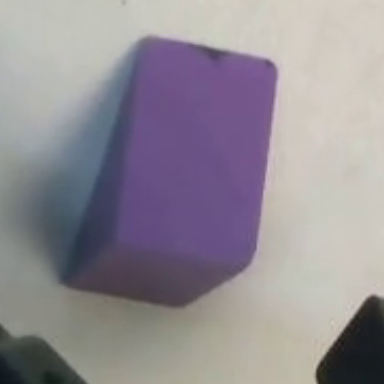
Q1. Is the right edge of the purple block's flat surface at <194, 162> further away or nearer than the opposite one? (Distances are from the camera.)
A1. Further away.

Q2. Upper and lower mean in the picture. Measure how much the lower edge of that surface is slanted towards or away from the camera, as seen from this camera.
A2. Towards by 12°.

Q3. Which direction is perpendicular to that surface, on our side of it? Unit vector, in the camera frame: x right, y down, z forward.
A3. (0.30, -0.17, -0.94)

